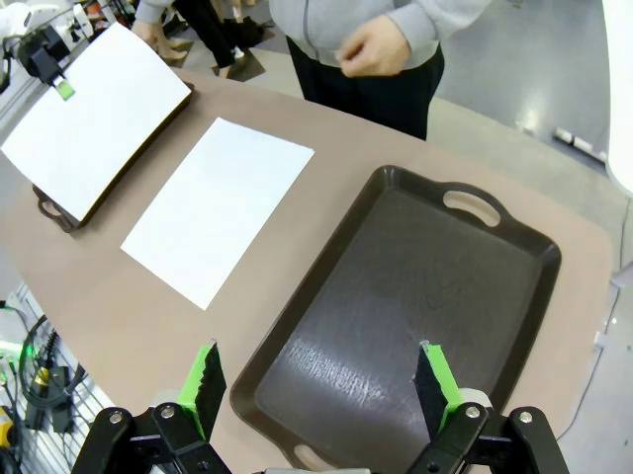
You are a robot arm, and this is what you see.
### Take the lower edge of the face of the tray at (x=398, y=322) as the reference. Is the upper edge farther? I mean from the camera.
Yes

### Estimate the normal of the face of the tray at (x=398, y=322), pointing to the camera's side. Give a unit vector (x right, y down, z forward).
(-0.16, -0.43, -0.89)

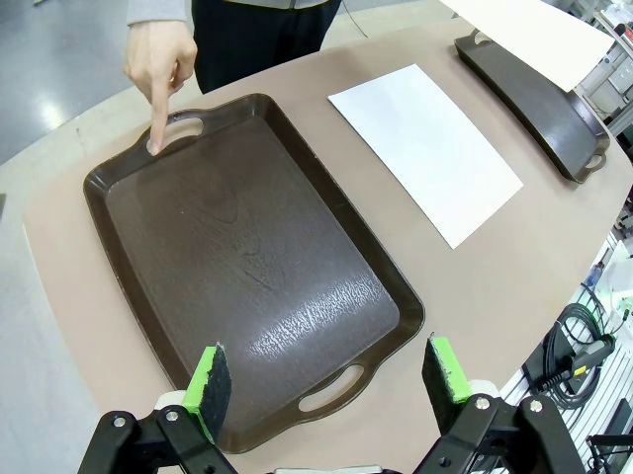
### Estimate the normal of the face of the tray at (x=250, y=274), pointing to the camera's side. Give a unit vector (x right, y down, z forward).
(0.17, -0.35, -0.92)

